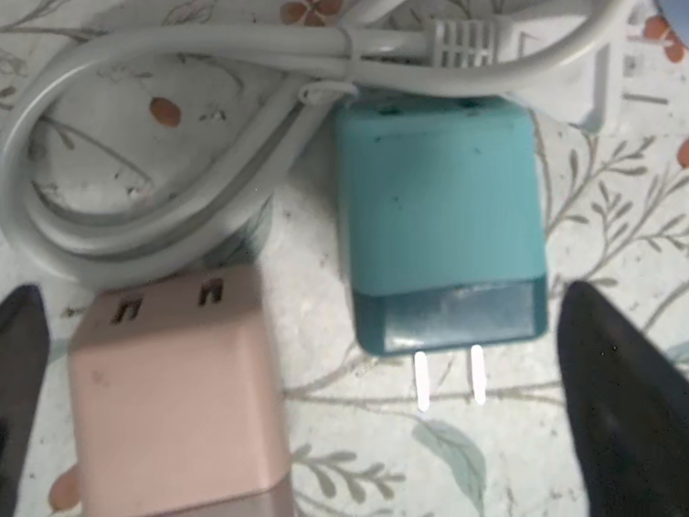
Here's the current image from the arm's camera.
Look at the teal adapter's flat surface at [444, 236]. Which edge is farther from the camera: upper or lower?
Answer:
Lower
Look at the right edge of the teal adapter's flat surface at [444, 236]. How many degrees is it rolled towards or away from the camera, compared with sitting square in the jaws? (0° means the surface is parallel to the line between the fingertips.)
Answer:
Away by 2 deg
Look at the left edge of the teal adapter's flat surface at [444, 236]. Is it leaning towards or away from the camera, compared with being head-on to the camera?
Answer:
Towards
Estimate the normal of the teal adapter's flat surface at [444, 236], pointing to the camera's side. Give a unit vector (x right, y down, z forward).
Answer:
x=0.11, y=0.36, z=-0.93
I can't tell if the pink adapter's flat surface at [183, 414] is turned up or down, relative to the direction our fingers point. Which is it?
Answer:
Up
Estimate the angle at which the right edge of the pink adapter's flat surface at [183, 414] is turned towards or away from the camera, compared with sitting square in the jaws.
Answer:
Away by 3 deg
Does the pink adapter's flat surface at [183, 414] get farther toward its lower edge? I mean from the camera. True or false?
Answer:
True
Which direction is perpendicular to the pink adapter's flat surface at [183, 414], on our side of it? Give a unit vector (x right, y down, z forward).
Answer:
x=0.13, y=0.35, z=-0.93
